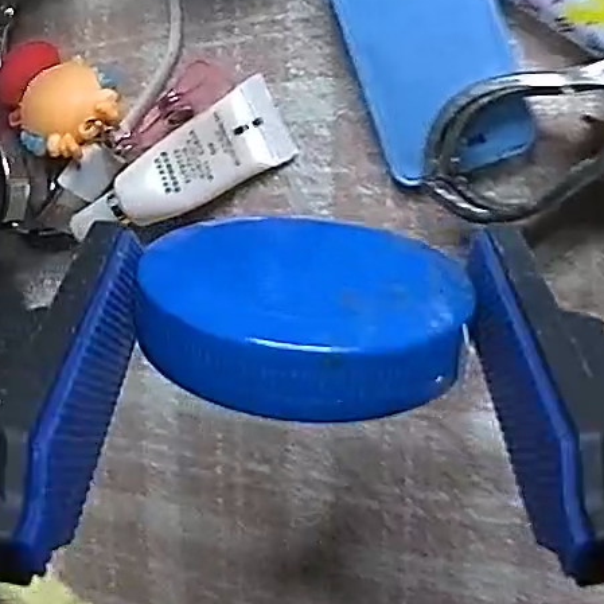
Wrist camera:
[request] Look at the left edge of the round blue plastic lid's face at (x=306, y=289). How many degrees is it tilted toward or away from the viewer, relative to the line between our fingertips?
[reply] 3° toward
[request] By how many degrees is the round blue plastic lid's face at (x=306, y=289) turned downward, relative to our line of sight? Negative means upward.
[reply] -65
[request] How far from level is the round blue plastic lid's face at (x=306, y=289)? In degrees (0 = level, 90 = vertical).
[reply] 76°
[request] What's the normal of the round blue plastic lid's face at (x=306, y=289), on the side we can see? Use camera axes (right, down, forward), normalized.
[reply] (0.05, -0.90, -0.44)
